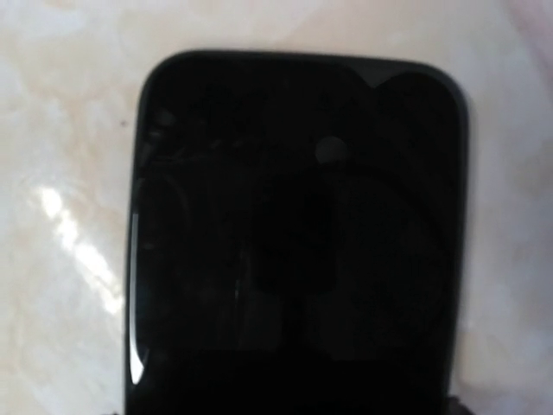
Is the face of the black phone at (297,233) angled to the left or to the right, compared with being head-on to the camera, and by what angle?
3° right
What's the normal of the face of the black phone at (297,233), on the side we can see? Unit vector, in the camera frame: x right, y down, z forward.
[0.01, -0.05, -1.00]
